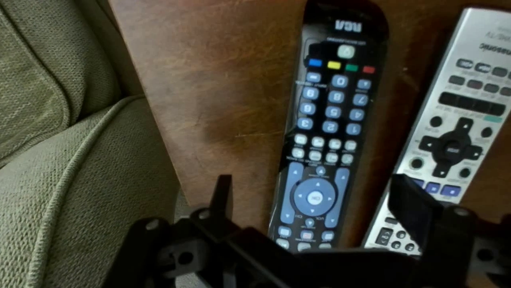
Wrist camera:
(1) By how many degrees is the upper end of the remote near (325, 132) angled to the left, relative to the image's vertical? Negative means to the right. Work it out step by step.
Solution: Ends: upper (353, 0); lower (299, 254)
Result: -12
